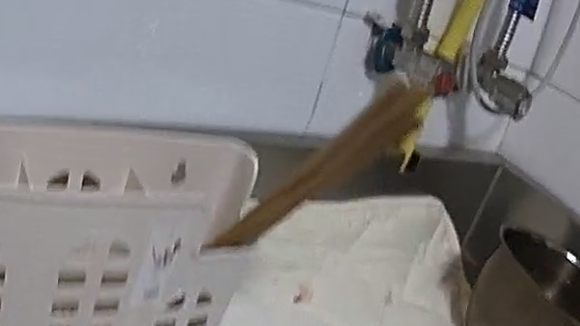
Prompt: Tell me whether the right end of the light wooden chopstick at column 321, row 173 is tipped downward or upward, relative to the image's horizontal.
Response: up

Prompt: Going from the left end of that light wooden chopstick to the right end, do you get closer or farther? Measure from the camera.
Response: closer

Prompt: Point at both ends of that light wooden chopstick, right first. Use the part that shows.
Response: column 425, row 88 and column 213, row 255

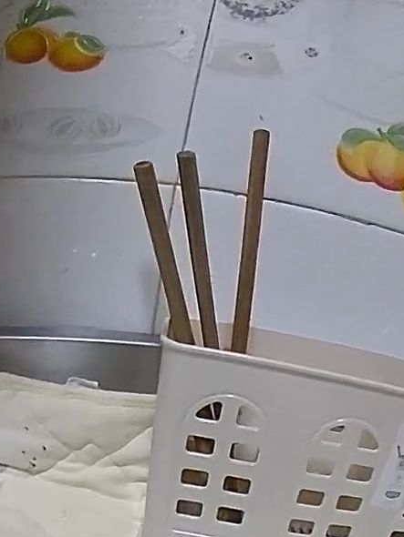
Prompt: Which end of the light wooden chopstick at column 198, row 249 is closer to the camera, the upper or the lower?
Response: upper

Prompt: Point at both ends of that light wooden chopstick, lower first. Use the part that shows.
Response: column 211, row 348 and column 185, row 151

